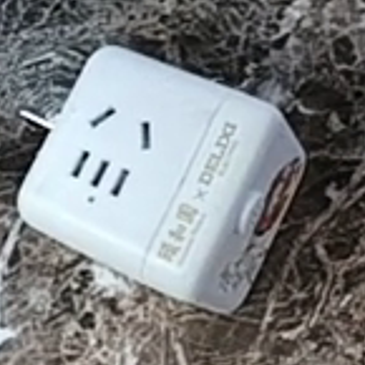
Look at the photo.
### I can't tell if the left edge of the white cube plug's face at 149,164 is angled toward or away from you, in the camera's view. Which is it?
away

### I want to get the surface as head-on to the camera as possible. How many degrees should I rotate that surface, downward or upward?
turn it down by 16 degrees

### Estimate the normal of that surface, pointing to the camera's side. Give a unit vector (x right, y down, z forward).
x=-0.28, y=-0.24, z=-0.93

